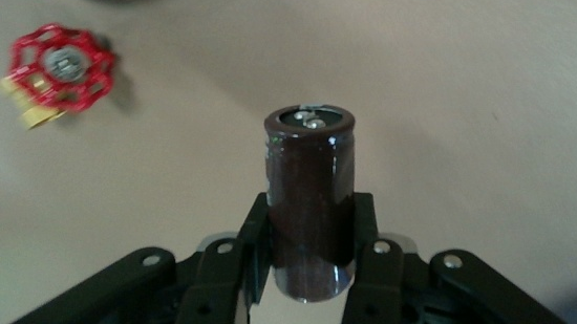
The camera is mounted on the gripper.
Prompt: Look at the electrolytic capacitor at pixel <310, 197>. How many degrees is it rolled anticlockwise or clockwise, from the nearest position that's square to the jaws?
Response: clockwise by 2°

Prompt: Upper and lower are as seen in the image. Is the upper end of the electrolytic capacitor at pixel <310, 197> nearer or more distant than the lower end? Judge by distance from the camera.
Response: nearer

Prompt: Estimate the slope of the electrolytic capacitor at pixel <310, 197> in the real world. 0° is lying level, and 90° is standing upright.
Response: 3°

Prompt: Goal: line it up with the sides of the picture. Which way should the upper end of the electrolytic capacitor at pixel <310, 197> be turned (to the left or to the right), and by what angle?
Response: 0°

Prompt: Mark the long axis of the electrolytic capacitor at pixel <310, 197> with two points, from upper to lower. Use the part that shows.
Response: <310, 105> and <310, 302>

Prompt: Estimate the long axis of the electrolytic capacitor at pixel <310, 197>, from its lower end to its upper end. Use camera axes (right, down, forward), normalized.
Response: [-0.02, -0.91, -0.41]

